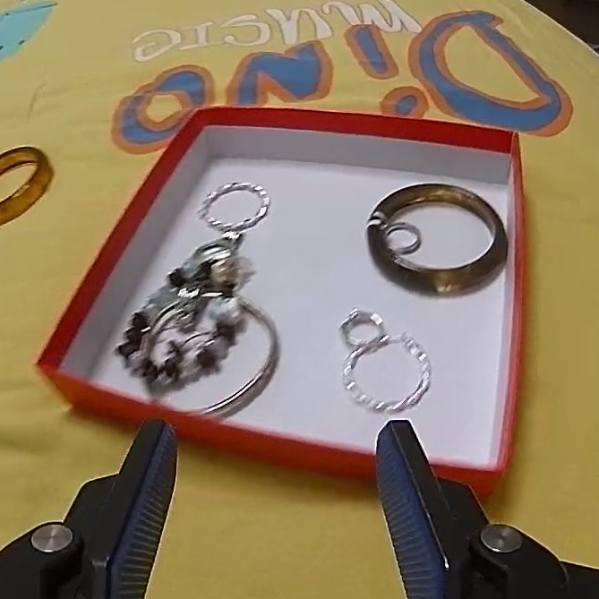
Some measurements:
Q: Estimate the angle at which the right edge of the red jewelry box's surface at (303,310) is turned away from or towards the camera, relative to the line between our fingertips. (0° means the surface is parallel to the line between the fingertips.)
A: 8 degrees towards the camera
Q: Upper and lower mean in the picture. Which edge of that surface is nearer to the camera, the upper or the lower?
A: the lower edge
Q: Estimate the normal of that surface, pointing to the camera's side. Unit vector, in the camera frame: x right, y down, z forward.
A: x=-0.09, y=-0.61, z=-0.79
